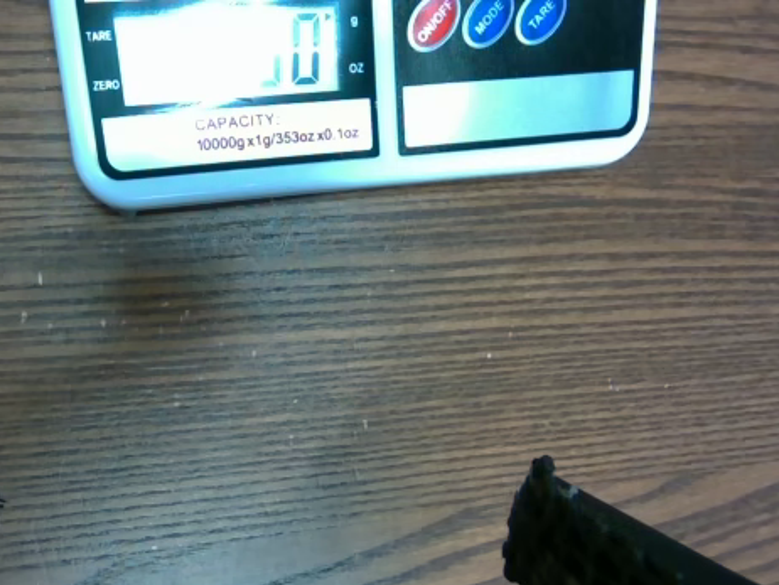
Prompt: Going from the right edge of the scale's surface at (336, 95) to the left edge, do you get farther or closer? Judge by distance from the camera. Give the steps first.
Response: Normal (right, down, forward): [0.37, 0.18, -0.91]
Result: closer

